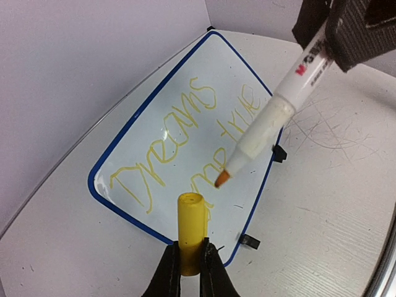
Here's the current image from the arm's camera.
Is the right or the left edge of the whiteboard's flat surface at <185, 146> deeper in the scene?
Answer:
the right edge
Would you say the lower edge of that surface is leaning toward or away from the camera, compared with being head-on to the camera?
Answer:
toward the camera
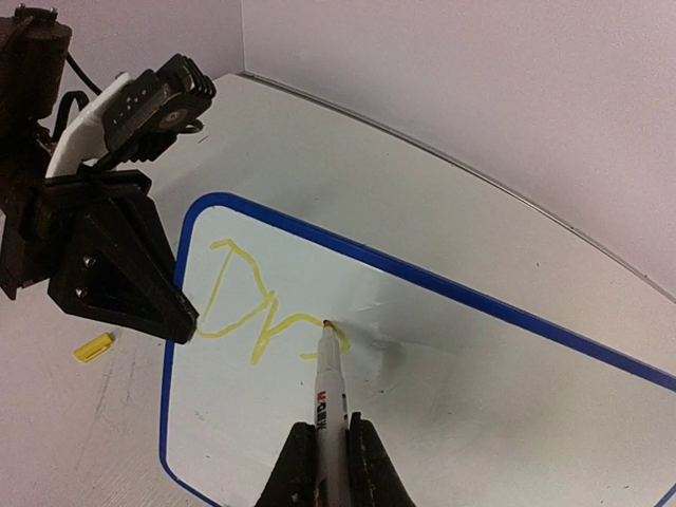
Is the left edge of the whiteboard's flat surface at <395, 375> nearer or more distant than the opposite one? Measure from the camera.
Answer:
more distant
